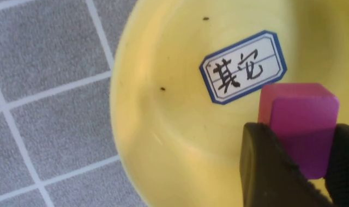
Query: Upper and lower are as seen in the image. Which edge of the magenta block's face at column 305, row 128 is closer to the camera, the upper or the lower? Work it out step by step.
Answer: Normal (right, down, forward): [-0.03, 0.41, -0.91]
Result: The upper edge.
